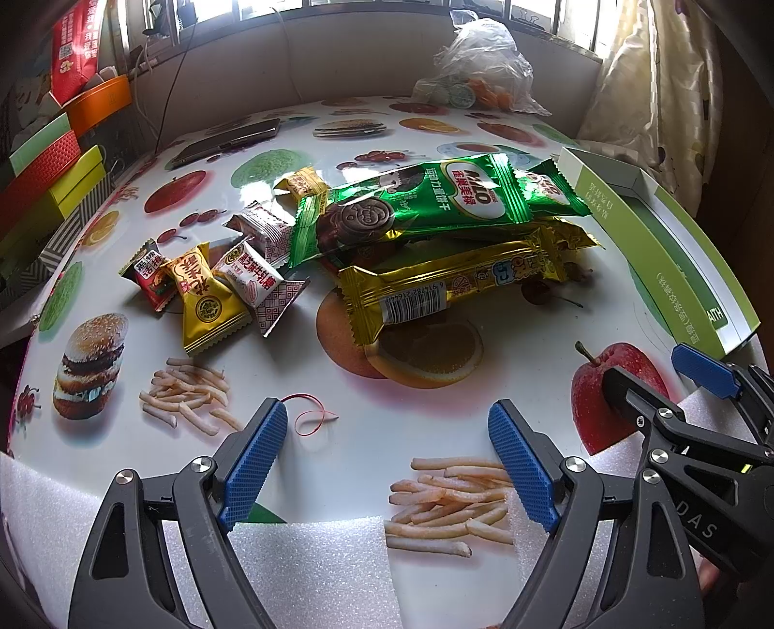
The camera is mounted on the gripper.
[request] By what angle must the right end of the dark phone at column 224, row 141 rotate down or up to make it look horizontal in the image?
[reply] Turn it 18 deg down.
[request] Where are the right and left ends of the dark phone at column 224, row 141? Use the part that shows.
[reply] column 281, row 126 and column 169, row 162
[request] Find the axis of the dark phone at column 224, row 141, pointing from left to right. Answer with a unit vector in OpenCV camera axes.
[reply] [0.98, -0.17, 0.12]
